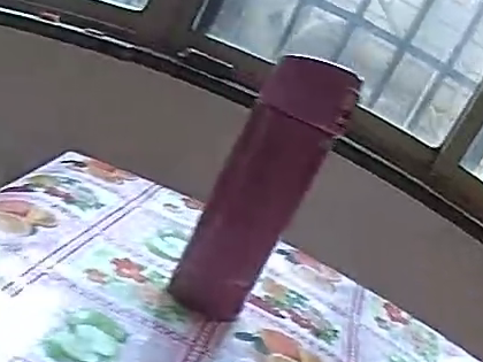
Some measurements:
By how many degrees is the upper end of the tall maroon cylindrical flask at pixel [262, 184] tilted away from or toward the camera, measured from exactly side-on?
12° toward

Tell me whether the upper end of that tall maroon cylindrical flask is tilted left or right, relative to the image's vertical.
right

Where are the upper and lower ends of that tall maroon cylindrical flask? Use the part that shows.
[326, 58] and [198, 315]

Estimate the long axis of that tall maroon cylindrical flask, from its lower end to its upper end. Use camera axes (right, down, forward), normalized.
(0.41, -0.89, -0.20)

